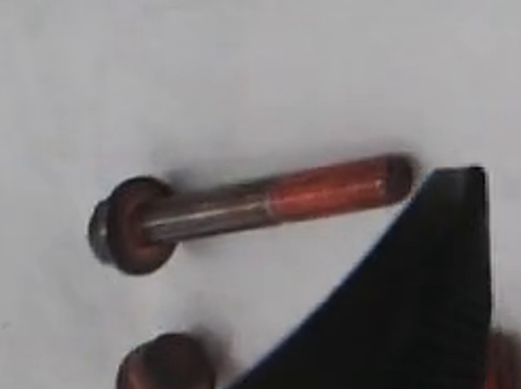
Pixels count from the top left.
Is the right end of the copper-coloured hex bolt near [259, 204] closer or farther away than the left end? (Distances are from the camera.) closer
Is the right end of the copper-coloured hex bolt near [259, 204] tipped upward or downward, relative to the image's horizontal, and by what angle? upward by 11°
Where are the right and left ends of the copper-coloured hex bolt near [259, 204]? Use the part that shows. [413, 174] and [89, 237]
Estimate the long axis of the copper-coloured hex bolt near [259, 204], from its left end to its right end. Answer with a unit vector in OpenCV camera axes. (0.75, -0.12, -0.65)
